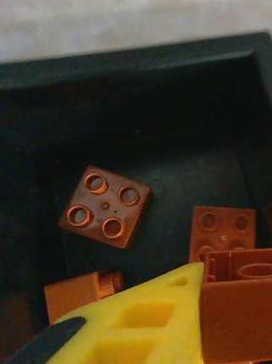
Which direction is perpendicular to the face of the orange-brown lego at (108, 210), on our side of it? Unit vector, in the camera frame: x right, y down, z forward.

x=-0.08, y=-0.13, z=-0.99

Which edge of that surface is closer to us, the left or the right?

the right edge

